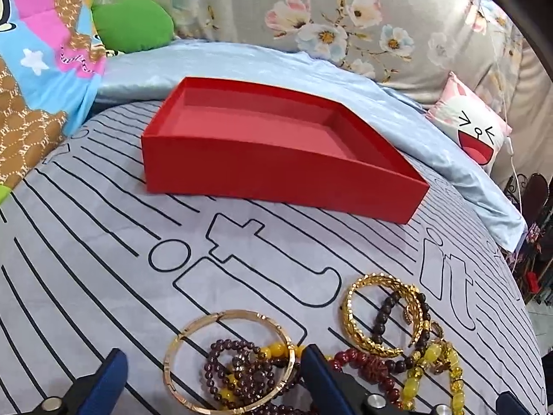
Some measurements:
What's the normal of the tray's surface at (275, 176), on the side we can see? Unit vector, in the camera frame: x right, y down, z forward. (0.15, 0.66, -0.74)
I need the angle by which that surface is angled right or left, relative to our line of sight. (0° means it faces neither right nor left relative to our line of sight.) right by 11 degrees
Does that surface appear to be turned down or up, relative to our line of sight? down
